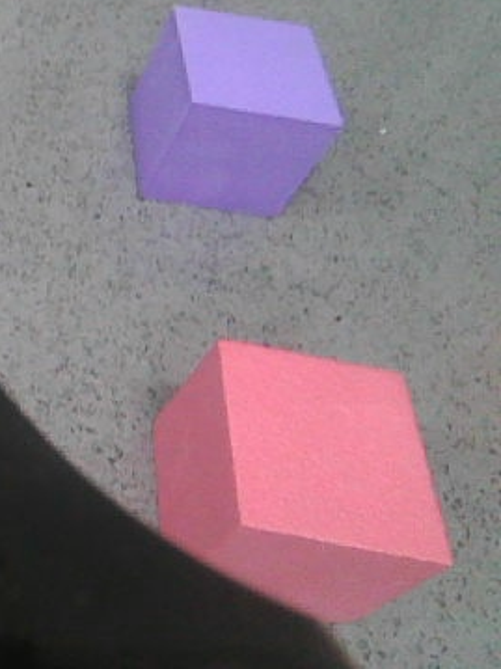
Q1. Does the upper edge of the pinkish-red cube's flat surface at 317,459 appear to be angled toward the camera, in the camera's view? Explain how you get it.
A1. Normal (right, down, forward): x=0.40, y=-0.53, z=-0.75
Result: nope

